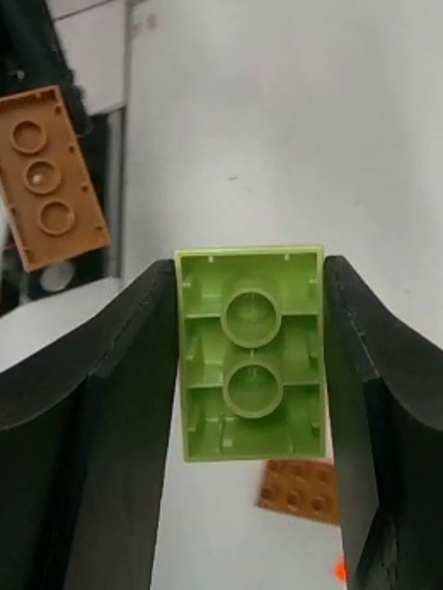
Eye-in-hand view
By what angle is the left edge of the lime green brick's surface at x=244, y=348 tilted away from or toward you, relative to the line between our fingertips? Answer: toward by 6°
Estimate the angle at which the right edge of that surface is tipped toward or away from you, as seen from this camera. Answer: away by 3°
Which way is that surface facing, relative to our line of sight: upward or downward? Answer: down
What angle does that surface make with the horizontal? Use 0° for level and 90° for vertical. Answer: 47°
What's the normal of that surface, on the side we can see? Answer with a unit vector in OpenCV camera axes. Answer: [0.01, 0.19, -0.98]
